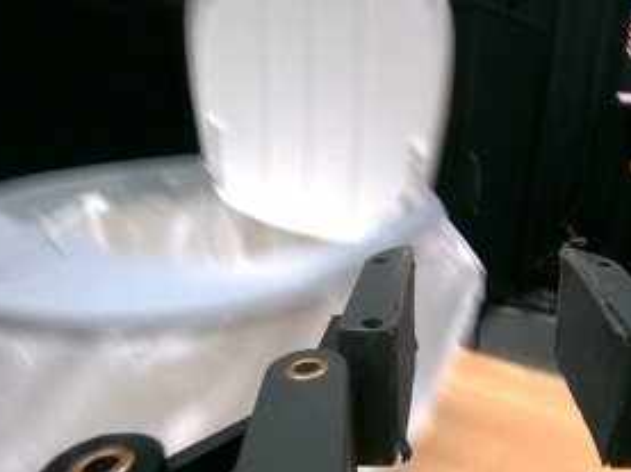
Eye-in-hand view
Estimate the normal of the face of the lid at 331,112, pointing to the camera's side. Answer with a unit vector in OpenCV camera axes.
[-0.65, 0.22, -0.73]
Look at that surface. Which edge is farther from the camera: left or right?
left
